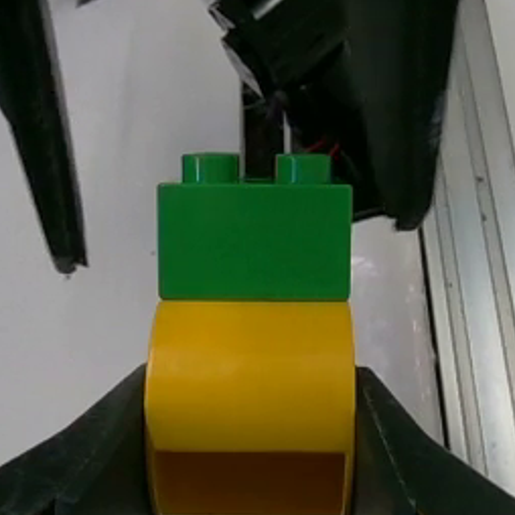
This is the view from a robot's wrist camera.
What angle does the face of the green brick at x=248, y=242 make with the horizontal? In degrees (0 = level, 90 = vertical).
46 degrees
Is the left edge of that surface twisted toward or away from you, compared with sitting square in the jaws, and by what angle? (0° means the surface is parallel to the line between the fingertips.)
3 degrees toward
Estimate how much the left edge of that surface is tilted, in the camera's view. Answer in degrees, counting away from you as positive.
1
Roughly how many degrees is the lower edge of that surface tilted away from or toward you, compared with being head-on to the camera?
7 degrees away
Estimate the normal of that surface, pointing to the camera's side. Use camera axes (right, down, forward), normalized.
x=0.00, y=0.13, z=-0.99
